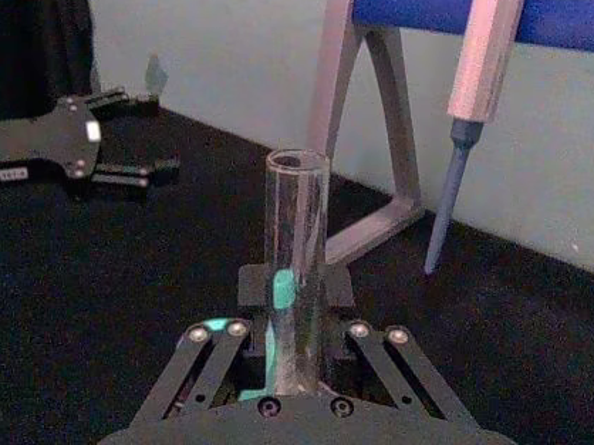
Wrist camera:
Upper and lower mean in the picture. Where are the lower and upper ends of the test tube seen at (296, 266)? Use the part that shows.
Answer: (289, 395) and (302, 150)
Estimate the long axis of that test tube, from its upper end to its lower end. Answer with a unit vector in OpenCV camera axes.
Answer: [-0.05, 0.95, 0.31]
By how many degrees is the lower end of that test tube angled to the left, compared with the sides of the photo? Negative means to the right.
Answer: 3
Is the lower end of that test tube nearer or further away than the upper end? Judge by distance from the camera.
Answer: further away
